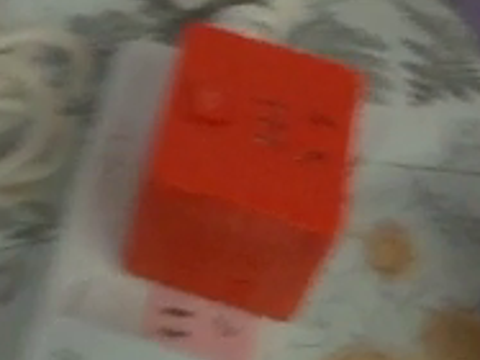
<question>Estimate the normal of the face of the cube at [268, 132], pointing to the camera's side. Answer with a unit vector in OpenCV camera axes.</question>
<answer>(0.21, -0.47, -0.86)</answer>
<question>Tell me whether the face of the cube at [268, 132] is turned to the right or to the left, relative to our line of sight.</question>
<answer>to the right</answer>
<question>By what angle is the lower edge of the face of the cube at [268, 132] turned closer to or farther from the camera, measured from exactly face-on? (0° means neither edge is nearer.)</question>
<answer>31° closer to the camera</answer>
